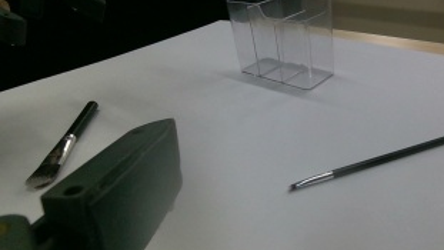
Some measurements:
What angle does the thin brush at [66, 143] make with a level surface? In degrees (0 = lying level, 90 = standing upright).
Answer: 0 degrees
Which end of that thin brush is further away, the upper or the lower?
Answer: the upper end
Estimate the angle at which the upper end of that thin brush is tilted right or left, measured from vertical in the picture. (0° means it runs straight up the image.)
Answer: right by 35 degrees
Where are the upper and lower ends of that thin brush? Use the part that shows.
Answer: [95, 102] and [34, 189]
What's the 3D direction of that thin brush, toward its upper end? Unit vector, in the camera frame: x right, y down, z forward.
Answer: x=-0.03, y=-0.53, z=0.85
